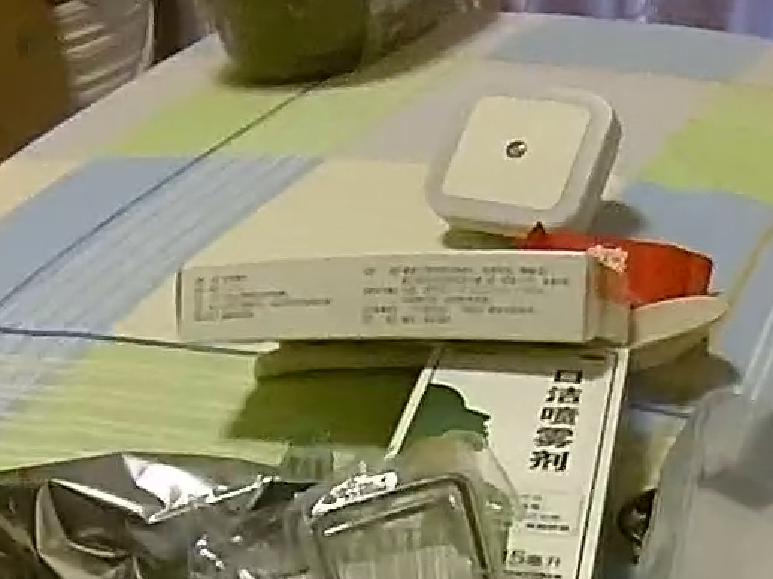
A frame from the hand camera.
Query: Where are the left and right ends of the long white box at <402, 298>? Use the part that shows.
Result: <175, 310> and <629, 302>
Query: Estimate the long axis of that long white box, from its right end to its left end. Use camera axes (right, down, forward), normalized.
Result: [-0.94, 0.01, 0.33]
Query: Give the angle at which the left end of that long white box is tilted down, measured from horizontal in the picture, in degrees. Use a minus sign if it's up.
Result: 1
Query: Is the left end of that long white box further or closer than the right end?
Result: further
